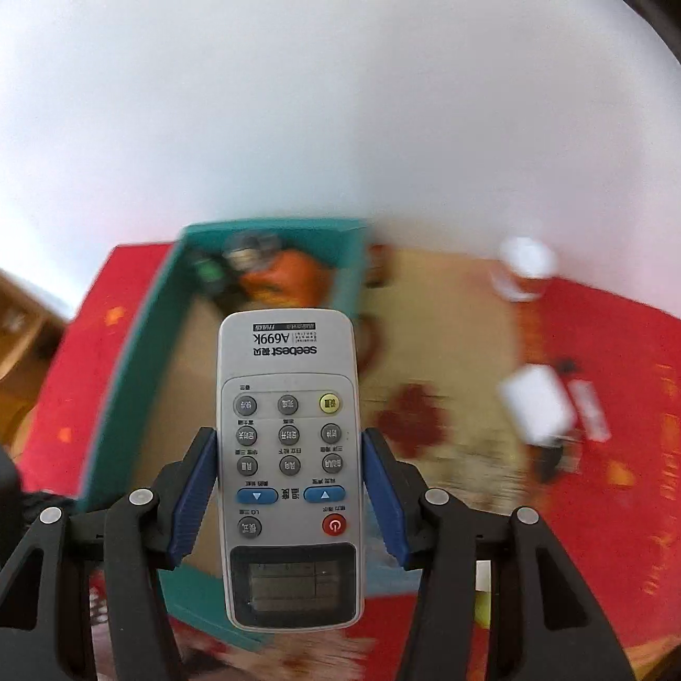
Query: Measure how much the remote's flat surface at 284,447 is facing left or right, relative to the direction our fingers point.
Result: Left by 1 degree
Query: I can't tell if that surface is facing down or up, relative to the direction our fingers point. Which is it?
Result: Up
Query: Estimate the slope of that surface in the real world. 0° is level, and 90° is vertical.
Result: 17 degrees
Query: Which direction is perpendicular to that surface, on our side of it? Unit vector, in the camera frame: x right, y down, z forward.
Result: x=0.13, y=-0.34, z=-0.93
